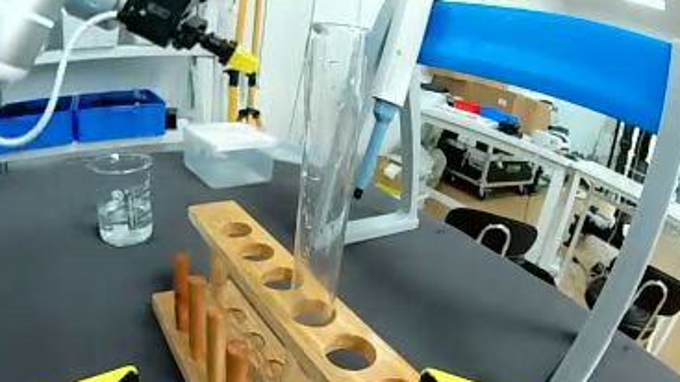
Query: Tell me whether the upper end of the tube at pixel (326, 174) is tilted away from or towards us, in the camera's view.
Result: towards
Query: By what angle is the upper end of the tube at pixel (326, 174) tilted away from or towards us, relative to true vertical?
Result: towards by 1 degree
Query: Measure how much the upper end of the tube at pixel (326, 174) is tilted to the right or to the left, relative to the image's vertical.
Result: right by 6 degrees
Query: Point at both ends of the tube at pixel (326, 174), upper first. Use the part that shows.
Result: (341, 24) and (308, 324)
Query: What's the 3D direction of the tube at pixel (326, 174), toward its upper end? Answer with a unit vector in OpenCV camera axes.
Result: [0.12, -0.93, -0.35]
